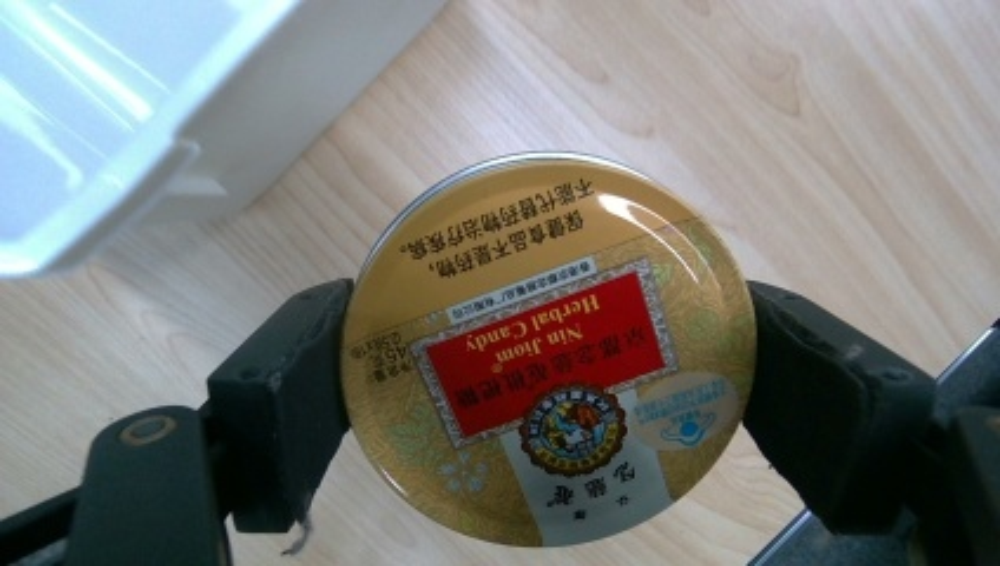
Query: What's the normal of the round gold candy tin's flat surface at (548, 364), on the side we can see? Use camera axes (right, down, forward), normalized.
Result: (0.05, 0.25, -0.97)
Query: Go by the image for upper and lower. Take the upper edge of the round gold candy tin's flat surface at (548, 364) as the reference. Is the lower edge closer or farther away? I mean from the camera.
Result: Farther away
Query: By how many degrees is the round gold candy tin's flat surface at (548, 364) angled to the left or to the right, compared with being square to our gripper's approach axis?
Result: Right by 2 degrees
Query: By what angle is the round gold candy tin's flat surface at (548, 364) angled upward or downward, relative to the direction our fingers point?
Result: Up by 3 degrees
